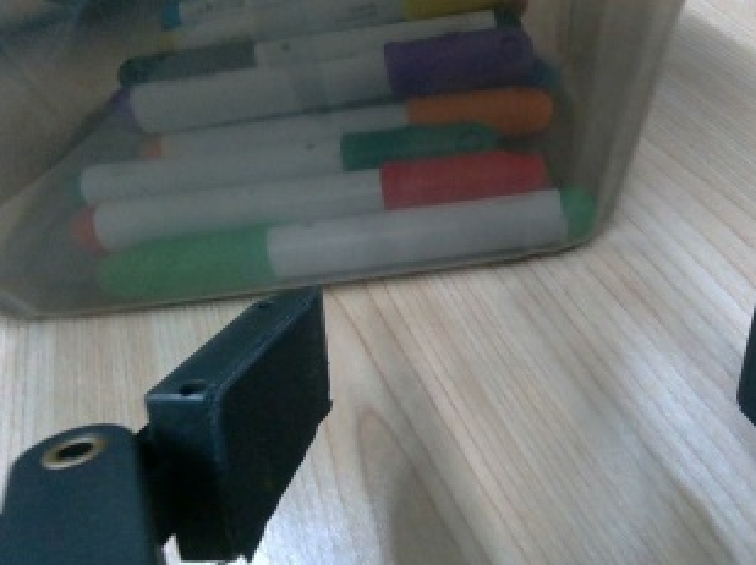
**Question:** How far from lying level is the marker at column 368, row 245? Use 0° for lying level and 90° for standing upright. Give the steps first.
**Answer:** Ends: left column 98, row 282; right column 596, row 215
Axis, right to left (right, down, forward): x=-0.98, y=0.14, z=0.14
Up: x=-0.20, y=-0.63, z=-0.75
Result: 0 degrees

